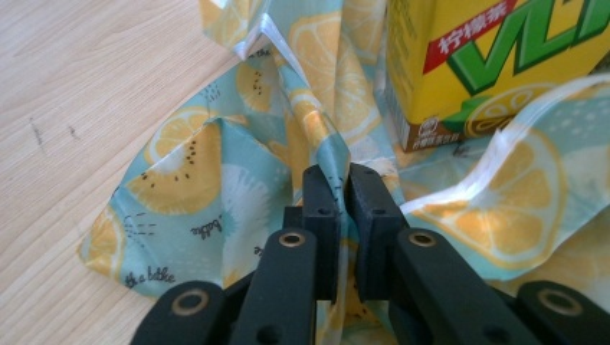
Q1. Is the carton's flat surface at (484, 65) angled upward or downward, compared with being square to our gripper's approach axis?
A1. Downward

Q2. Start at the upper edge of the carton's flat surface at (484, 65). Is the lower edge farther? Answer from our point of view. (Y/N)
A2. Y

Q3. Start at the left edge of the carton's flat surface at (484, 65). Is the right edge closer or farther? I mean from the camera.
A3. Farther

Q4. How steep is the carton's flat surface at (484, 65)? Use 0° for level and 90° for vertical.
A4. 87°

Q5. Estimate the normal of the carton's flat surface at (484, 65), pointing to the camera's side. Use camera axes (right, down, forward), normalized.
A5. (0.10, 0.87, -0.48)

